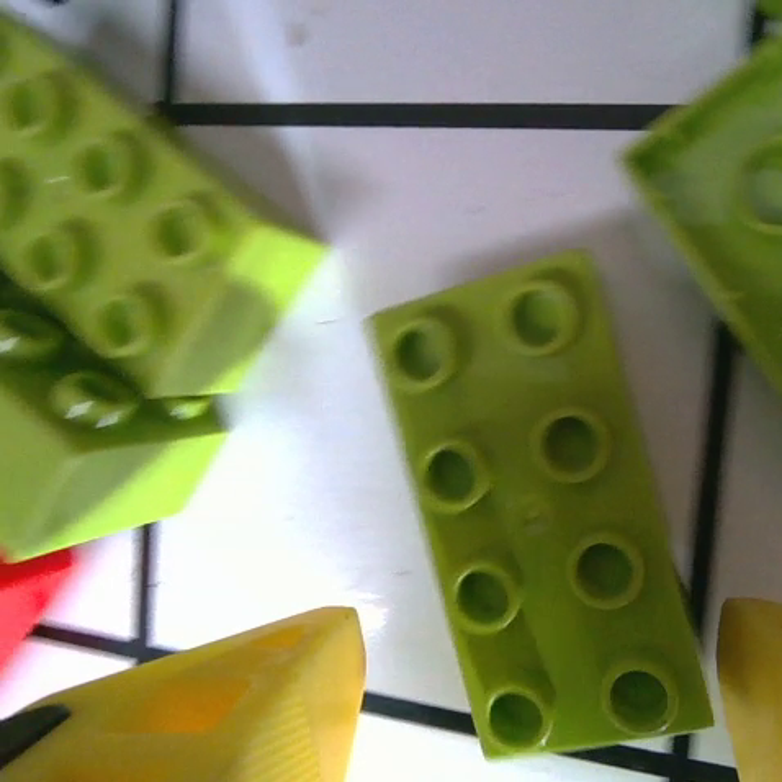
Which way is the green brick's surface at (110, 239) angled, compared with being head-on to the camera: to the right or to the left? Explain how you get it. Normal (right, down, forward): (-0.37, -0.02, -0.93)
Result: To the left.
